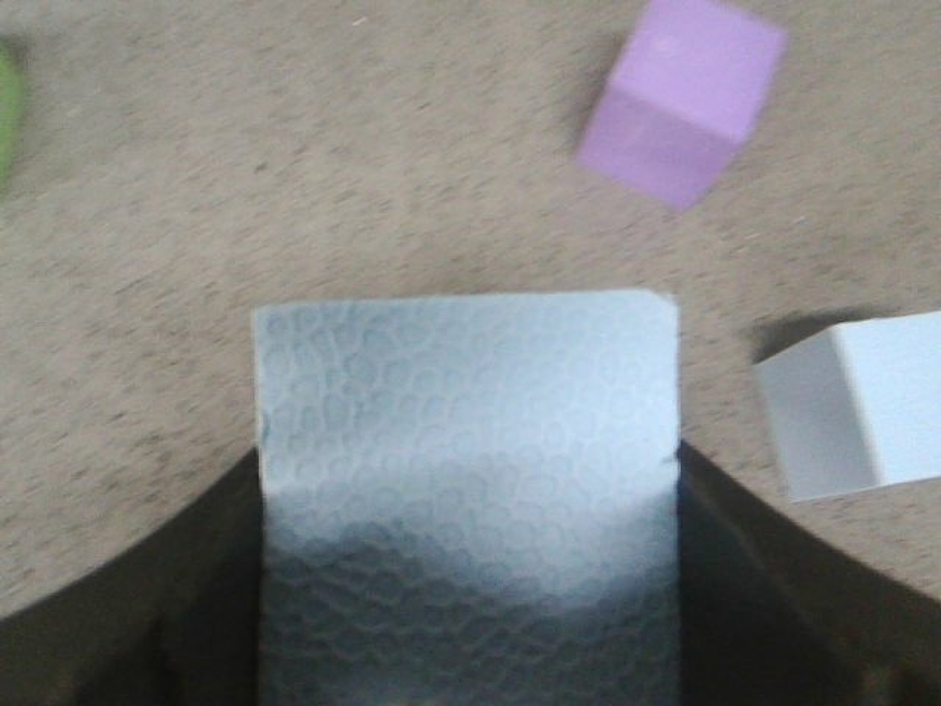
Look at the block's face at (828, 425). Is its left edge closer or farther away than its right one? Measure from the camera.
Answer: Farther away
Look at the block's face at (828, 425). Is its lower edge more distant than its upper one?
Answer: Yes
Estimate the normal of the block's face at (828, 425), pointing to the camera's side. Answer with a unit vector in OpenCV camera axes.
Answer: (-0.98, 0.11, -0.15)
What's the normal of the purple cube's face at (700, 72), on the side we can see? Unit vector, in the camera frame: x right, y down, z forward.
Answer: (0.11, -0.27, -0.96)
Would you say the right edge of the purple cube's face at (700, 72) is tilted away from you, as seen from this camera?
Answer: Yes
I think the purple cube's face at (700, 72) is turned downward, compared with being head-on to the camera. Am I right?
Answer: No
